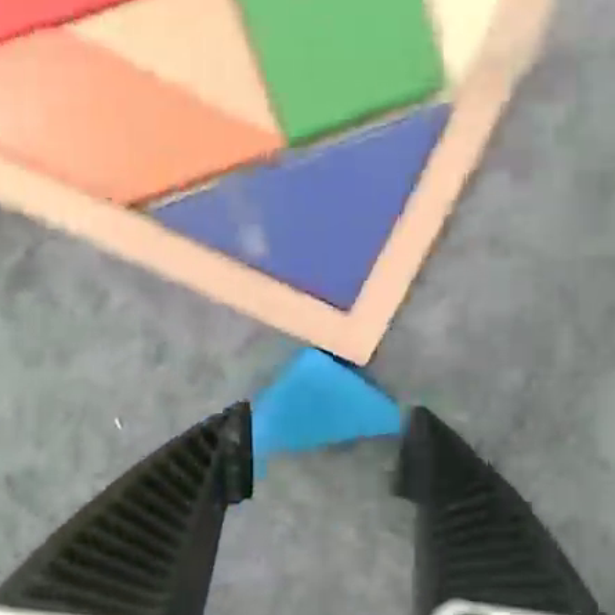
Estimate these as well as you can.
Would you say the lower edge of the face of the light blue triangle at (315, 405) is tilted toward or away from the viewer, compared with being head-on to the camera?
Away

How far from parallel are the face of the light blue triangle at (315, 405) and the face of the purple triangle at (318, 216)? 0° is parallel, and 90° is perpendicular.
2°

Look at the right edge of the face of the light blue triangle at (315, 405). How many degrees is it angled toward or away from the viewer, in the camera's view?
8° away

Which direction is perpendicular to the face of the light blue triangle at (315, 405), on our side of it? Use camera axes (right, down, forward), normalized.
x=0.12, y=0.17, z=-0.98

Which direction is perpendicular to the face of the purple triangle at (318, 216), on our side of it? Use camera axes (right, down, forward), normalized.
x=0.13, y=0.21, z=-0.97

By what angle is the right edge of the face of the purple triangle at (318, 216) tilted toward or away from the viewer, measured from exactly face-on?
9° away

